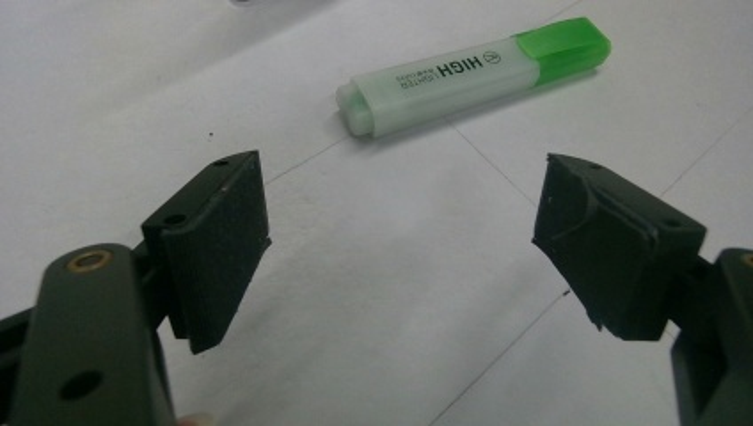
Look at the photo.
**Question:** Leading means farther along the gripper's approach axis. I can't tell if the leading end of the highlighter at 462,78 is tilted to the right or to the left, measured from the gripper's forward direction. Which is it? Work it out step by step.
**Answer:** Ends: right 609,33; left 341,116
Axis, left to right (right, down, forward): (0.91, -0.35, 0.23)
Fingers: (0.00, -0.30, 0.95)
Result: to the right

